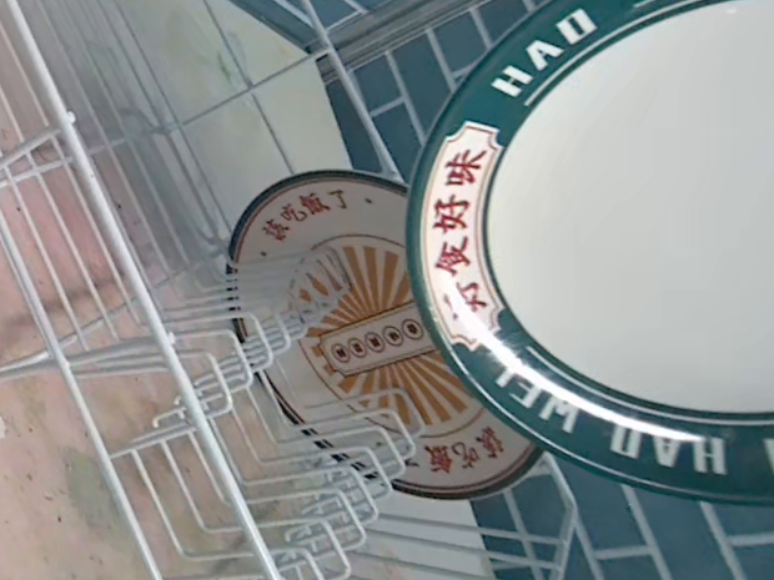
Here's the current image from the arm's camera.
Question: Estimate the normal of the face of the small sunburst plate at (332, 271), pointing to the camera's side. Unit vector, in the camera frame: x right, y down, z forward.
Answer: x=-0.35, y=0.35, z=-0.87

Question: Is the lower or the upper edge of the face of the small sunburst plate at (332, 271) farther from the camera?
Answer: The lower edge.

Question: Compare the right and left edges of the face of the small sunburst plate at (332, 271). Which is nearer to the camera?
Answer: The right edge.

